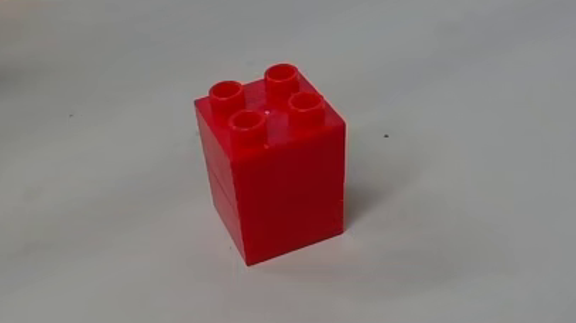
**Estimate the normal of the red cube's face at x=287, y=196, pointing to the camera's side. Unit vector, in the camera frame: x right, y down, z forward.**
[0.39, 0.43, -0.82]

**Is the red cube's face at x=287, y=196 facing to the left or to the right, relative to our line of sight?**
right

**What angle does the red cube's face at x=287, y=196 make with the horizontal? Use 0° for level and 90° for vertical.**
85 degrees

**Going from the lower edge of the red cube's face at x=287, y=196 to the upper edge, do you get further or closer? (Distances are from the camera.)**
closer

